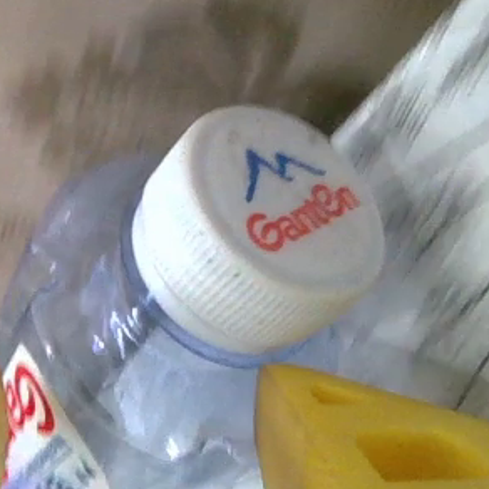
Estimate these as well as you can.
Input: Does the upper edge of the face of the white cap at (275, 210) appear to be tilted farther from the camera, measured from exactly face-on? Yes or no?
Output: yes
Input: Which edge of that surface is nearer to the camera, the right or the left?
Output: left
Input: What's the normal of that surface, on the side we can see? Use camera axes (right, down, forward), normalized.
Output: [0.42, -0.42, -0.80]
